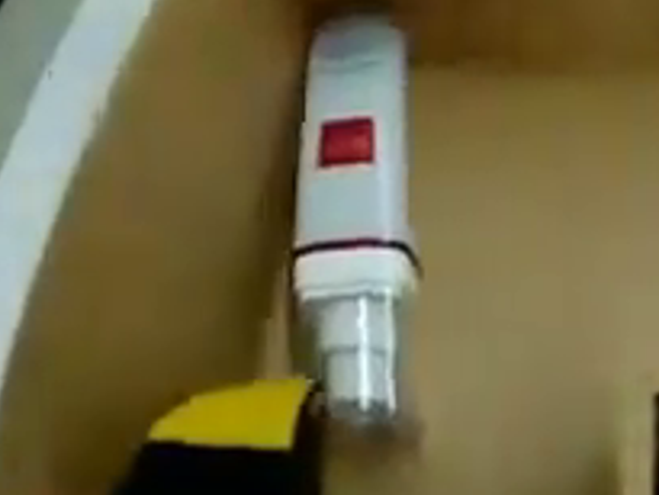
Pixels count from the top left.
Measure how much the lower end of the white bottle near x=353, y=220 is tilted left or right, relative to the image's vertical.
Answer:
left by 1°
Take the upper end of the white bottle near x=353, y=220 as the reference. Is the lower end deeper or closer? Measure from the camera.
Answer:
closer
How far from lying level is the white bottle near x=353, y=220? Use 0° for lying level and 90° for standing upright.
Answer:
3°
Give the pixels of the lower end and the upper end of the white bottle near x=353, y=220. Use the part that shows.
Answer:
x=355, y=426 and x=359, y=13
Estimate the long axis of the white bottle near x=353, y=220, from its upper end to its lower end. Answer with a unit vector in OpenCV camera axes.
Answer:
[-0.03, 0.90, -0.44]
